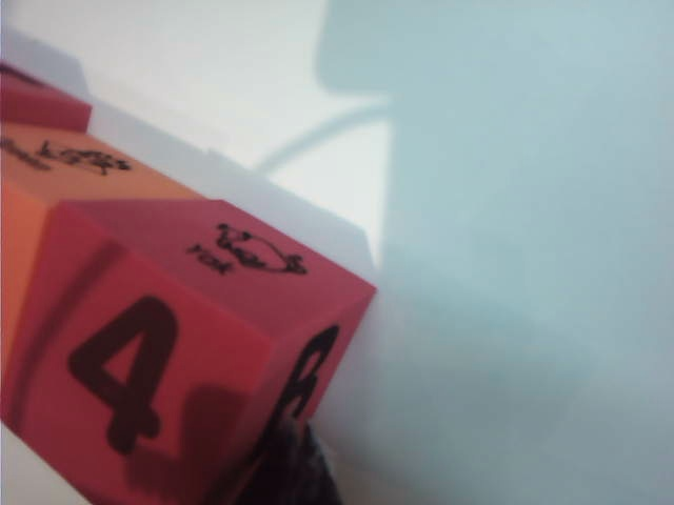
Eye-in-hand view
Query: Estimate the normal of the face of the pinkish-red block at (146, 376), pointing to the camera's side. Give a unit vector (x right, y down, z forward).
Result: x=-0.37, y=0.09, z=-0.92
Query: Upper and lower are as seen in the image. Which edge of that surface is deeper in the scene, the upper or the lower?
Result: The lower edge.
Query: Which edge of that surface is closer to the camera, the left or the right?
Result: The right edge.
